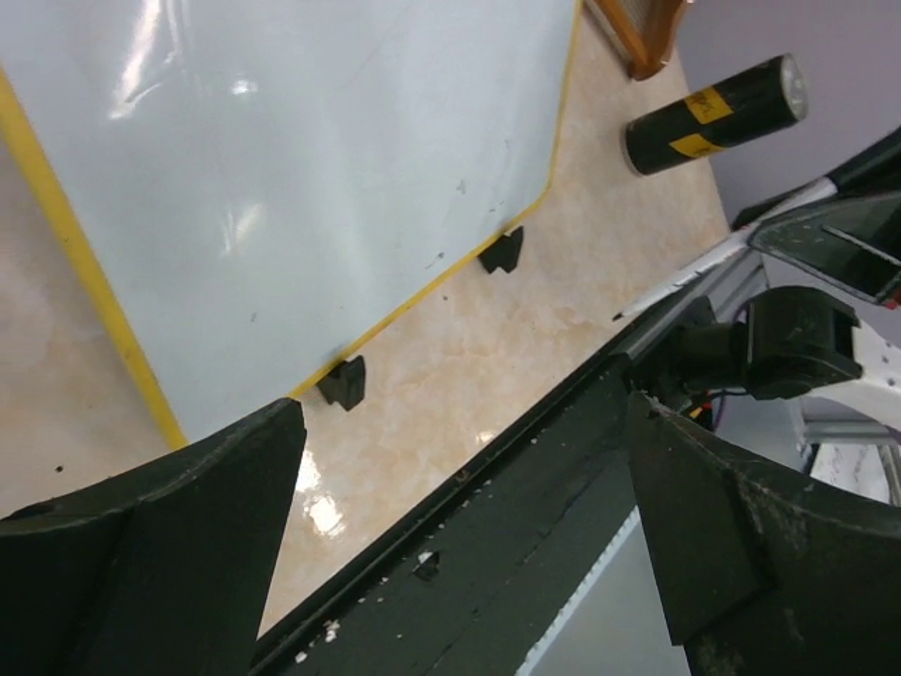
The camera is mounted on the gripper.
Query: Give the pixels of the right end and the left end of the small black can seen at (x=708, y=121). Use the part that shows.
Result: (x=804, y=84) and (x=625, y=153)
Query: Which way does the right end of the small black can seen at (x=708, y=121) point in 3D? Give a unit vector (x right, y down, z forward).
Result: x=0.65, y=-0.09, z=-0.75
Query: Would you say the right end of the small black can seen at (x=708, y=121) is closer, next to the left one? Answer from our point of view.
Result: Yes
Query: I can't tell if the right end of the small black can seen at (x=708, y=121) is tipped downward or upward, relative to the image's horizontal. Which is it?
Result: Up
